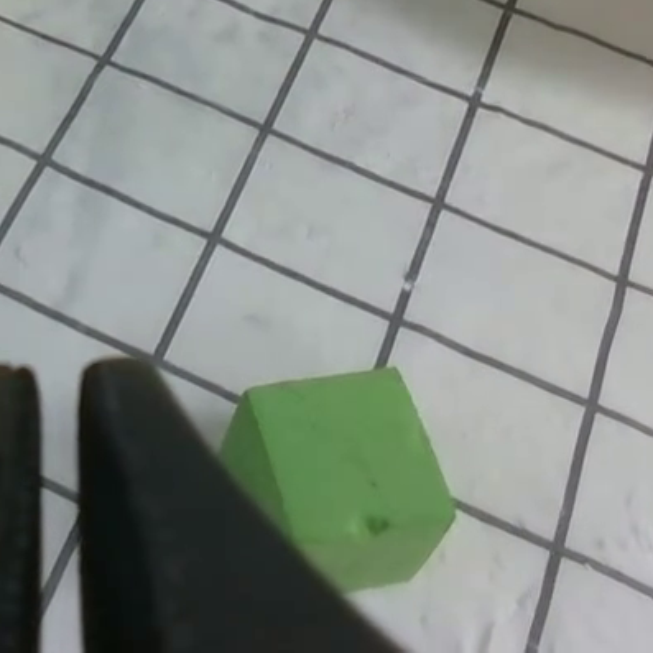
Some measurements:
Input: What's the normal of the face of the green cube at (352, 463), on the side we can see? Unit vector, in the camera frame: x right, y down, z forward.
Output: [0.23, -0.49, -0.84]
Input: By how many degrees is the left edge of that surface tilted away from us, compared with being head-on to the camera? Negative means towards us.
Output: -16
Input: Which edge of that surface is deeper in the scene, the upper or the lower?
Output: upper
